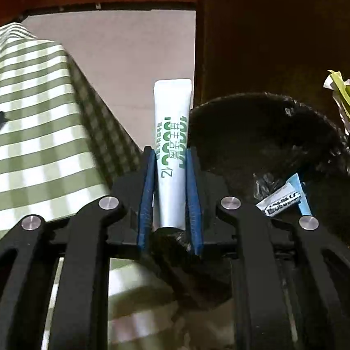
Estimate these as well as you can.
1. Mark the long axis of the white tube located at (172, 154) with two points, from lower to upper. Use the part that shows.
(170, 229) and (173, 78)
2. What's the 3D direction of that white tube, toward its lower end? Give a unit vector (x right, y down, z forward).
(-0.01, 0.92, -0.39)
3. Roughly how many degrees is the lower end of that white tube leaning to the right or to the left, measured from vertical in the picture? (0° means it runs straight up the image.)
Left by 1°.
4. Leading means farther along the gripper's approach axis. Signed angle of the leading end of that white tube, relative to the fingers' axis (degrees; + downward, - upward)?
-33
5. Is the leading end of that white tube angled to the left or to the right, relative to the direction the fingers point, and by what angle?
Right by 1°.
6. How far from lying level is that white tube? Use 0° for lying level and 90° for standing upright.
7°.
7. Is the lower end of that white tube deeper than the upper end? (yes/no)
No.
